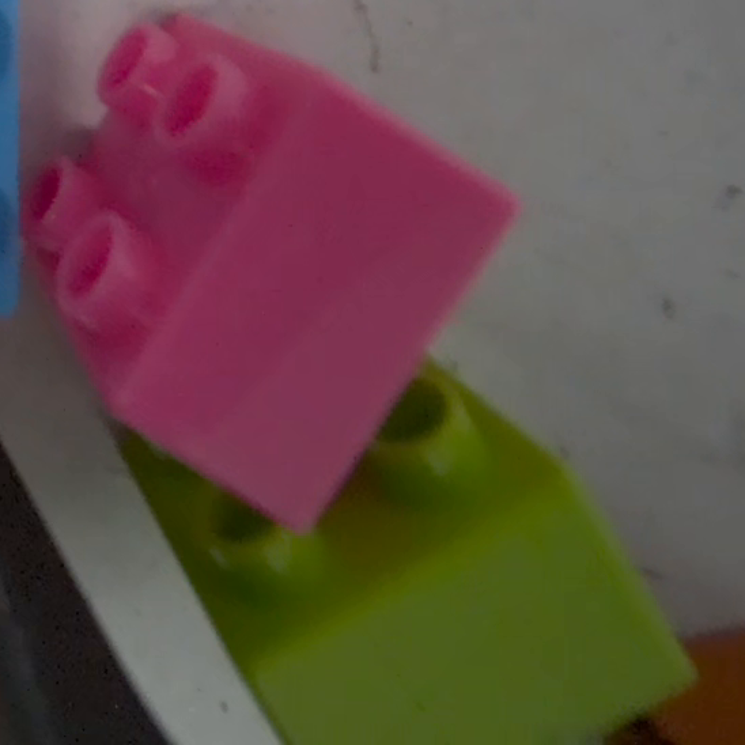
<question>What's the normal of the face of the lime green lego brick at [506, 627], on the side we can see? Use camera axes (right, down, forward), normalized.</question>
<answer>[0.46, 0.39, -0.80]</answer>
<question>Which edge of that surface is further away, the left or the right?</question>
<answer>the right edge</answer>
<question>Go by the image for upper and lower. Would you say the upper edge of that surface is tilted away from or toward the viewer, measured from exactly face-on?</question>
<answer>toward the viewer</answer>
